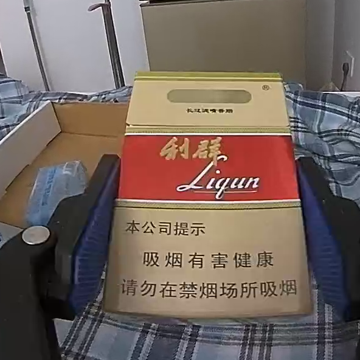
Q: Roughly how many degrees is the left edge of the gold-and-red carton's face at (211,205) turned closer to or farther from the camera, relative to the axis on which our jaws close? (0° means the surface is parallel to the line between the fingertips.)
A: 0 degrees
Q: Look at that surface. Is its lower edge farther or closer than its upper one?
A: Closer
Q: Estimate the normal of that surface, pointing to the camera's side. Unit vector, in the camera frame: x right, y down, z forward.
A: (-0.05, -0.43, -0.90)
